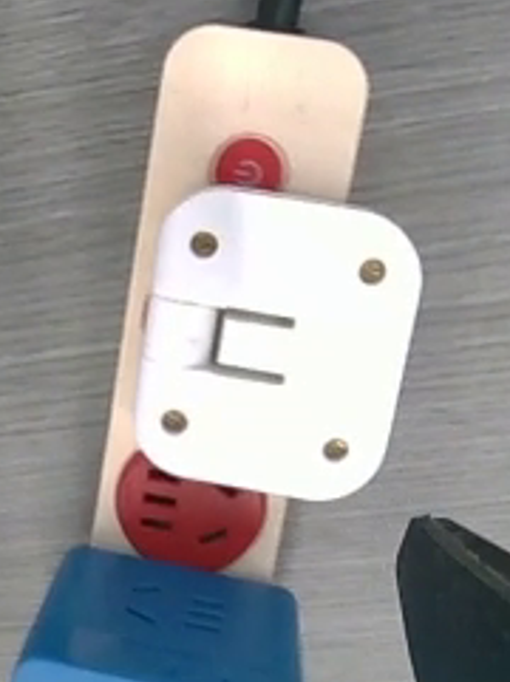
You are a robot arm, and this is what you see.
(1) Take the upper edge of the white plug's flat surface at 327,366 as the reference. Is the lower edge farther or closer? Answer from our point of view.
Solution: Farther
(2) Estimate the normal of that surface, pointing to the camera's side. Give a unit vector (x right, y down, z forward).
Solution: x=-0.04, y=0.17, z=-0.98
